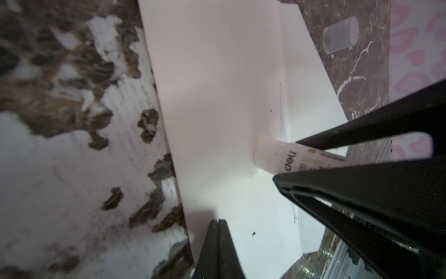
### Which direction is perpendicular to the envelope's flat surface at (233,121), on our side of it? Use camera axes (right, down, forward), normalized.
(0.60, 0.07, -0.79)

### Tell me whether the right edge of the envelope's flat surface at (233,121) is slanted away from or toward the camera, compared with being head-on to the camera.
away

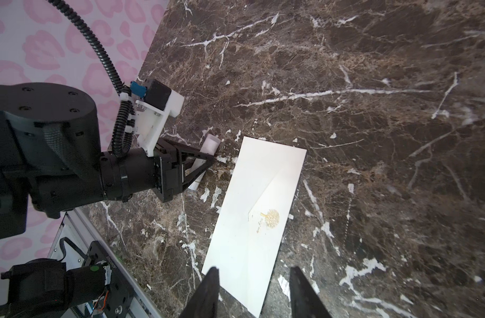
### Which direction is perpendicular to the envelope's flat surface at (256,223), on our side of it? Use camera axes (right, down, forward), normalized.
(-0.49, -0.25, -0.84)

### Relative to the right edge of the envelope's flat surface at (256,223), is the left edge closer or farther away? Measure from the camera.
farther away

